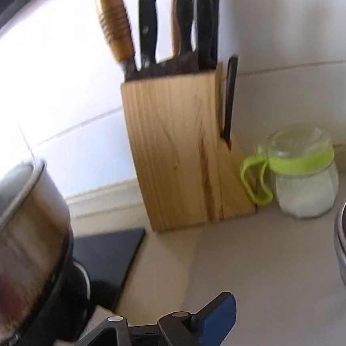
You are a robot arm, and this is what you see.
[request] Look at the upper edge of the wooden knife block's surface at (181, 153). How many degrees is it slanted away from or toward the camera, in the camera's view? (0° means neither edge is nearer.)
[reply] Toward by 30°.
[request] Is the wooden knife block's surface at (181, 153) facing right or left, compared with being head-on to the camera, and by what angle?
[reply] Left by 16°.
